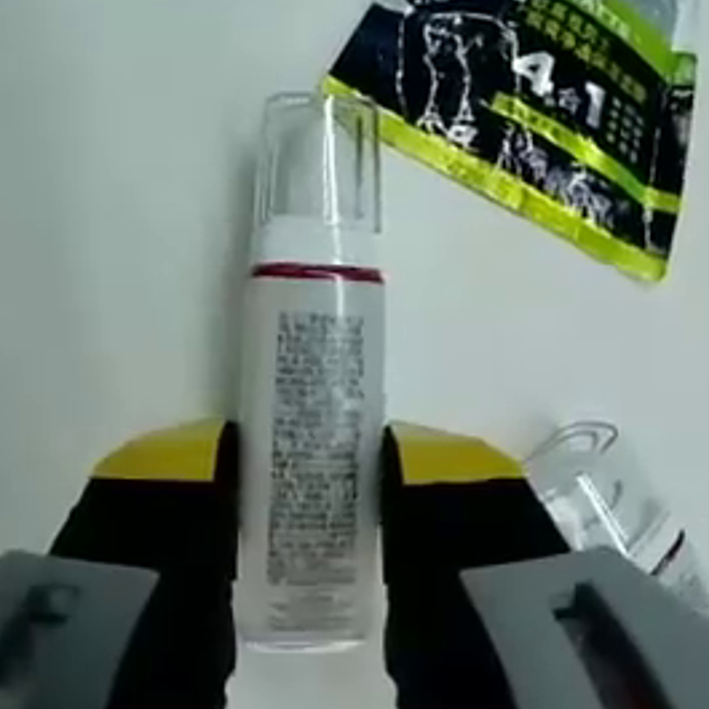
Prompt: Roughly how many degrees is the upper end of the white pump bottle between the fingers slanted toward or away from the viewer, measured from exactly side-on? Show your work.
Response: Ends: upper <319, 92>; lower <299, 651>
Axis, lower to upper (right, down, forward): x=0.01, y=-0.99, z=0.12
Result: away from the viewer by 6°

